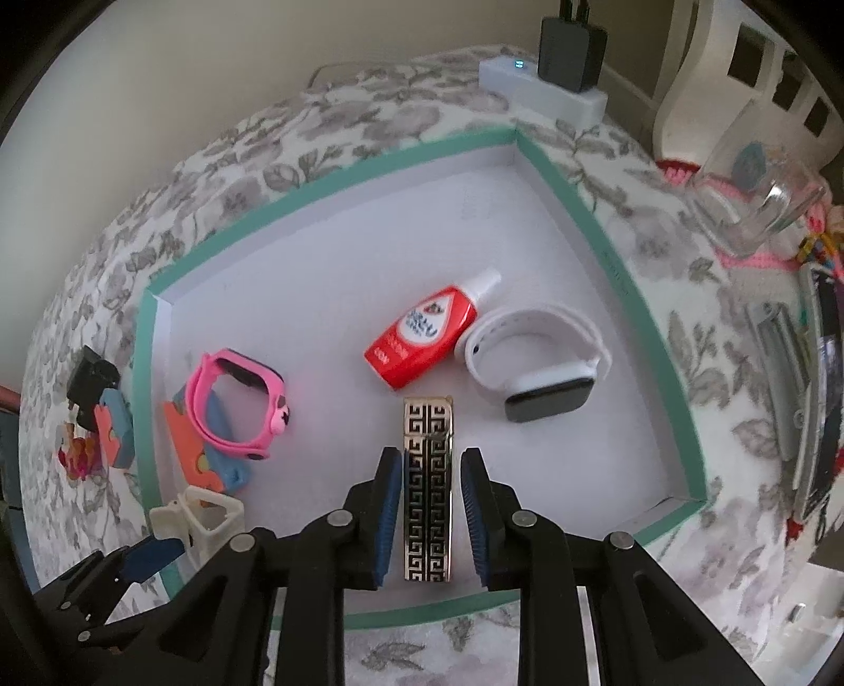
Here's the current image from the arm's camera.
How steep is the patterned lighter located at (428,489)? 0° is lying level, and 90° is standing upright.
1°
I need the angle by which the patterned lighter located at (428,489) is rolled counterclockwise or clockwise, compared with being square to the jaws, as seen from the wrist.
1° clockwise
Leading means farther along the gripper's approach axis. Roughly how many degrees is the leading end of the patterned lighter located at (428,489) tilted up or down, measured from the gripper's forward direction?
62° up
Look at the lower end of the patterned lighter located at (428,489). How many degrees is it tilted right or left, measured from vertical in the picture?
1° left
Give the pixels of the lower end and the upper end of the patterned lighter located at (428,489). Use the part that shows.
(427,581) and (429,396)
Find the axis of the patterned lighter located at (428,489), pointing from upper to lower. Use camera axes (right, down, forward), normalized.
[-0.02, 0.95, -0.32]
